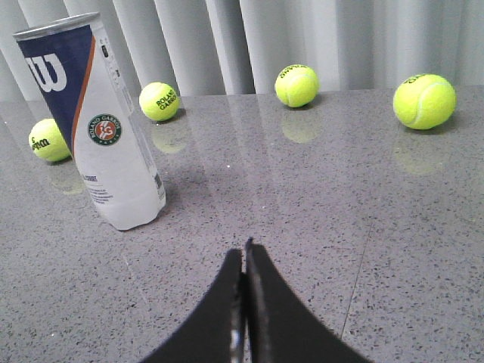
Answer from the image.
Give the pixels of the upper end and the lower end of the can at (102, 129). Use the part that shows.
(56, 20) and (142, 225)
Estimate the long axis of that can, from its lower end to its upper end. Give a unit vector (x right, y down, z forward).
x=-0.17, y=-0.81, z=-0.56
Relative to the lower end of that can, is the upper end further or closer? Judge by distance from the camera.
closer
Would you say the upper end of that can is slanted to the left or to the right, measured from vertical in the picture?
to the left
